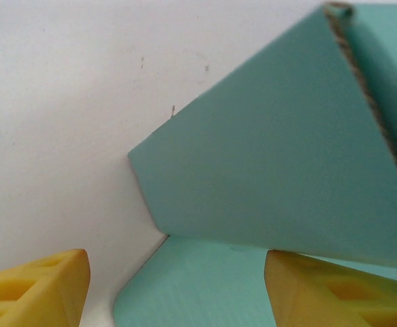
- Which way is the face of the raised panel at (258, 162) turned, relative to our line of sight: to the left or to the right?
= to the left
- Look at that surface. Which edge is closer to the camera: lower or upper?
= the upper edge
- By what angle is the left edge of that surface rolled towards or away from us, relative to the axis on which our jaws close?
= 49 deg away from us
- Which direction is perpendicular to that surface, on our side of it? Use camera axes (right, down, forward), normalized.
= (-0.72, 0.37, -0.59)
